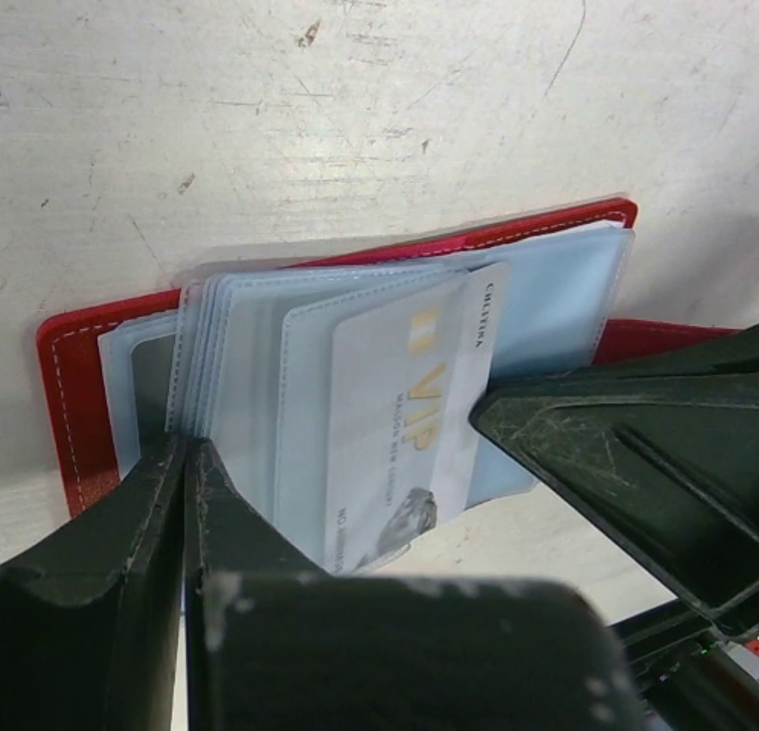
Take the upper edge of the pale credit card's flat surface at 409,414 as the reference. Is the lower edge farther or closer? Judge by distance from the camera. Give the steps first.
Normal (right, down, forward): (0.62, 0.45, -0.65)
Result: Farther
